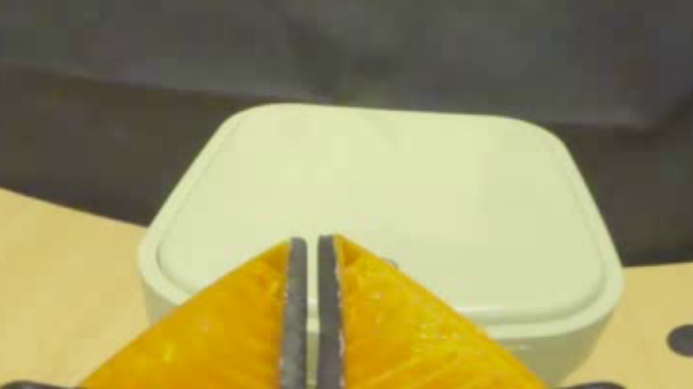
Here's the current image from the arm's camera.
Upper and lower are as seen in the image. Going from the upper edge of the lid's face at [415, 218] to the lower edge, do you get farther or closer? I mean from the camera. closer
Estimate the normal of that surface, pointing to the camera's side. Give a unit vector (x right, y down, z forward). (0.04, -0.81, -0.58)
